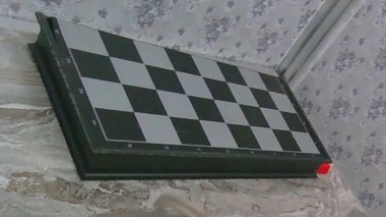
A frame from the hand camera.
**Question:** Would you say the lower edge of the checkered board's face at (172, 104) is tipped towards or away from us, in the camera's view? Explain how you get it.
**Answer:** Normal (right, down, forward): (0.44, -0.69, -0.58)
Result: towards

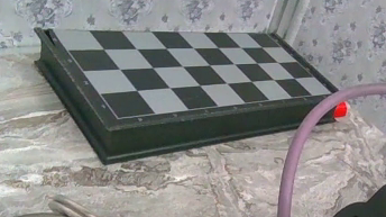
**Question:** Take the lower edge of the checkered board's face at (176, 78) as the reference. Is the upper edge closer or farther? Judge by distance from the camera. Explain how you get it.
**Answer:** Normal (right, down, forward): (0.23, -0.81, -0.54)
Result: farther

